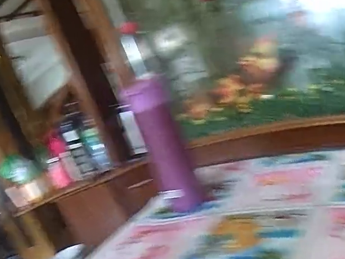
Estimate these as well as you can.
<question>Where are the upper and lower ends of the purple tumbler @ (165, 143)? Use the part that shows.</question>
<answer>(139, 77) and (190, 211)</answer>
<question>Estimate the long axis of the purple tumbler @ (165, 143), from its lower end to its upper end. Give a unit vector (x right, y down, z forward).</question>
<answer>(-0.33, -0.94, -0.05)</answer>
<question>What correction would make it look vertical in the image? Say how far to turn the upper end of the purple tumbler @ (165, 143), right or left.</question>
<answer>Turn it right by 21 deg.</answer>
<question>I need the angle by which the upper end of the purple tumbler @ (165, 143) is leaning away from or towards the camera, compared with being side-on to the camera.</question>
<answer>Towards by 5 deg.</answer>
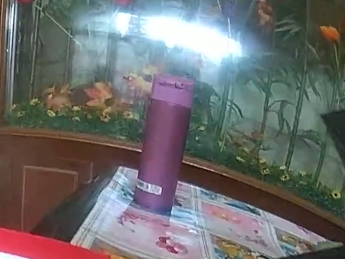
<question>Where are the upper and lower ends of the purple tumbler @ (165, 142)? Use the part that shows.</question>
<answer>(175, 75) and (151, 210)</answer>
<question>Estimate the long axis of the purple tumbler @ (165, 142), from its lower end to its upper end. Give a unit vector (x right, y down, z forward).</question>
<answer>(0.21, -0.98, -0.03)</answer>
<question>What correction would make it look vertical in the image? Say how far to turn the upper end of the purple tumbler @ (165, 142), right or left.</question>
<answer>Turn it left by 10 deg.</answer>
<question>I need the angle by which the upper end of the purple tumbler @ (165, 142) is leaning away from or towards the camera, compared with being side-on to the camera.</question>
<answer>Towards by 5 deg.</answer>
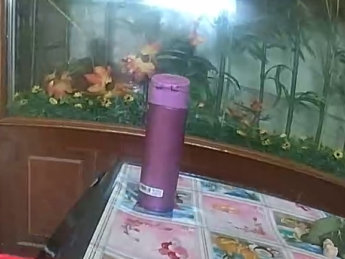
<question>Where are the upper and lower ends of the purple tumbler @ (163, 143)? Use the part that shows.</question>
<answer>(170, 74) and (155, 212)</answer>
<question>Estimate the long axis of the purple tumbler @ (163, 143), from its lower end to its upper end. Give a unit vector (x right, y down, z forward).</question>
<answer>(0.14, -0.98, -0.13)</answer>
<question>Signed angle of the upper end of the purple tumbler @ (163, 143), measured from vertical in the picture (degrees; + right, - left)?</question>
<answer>6</answer>
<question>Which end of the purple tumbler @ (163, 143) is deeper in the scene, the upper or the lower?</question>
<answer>Lower.</answer>
